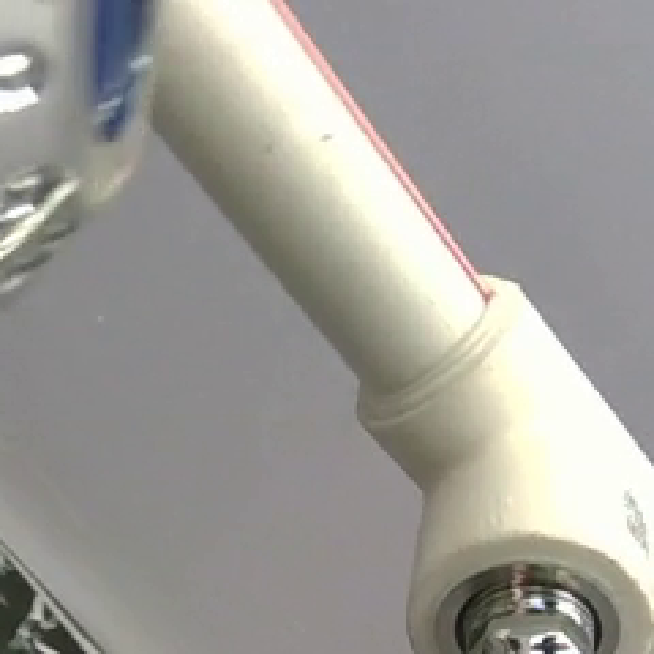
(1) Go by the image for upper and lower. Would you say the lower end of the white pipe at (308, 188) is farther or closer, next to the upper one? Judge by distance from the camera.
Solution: Farther.
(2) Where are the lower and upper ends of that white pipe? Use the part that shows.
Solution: (449, 349) and (153, 12)
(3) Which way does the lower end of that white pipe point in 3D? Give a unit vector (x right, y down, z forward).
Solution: [0.66, 0.68, 0.34]
